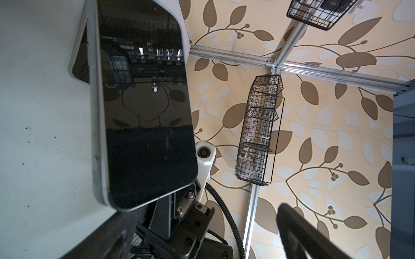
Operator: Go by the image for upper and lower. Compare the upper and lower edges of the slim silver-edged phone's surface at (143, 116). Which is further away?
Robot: upper
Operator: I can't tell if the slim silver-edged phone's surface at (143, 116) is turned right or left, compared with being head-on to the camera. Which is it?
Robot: right
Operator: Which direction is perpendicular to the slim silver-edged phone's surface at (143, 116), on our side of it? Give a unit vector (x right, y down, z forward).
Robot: (0.76, -0.10, -0.64)
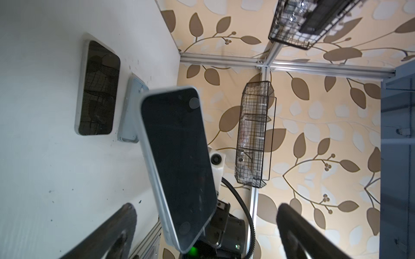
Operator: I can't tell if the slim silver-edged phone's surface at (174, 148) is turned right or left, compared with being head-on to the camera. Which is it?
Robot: right
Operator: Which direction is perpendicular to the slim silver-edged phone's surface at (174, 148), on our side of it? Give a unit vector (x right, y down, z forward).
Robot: (0.81, 0.06, -0.58)
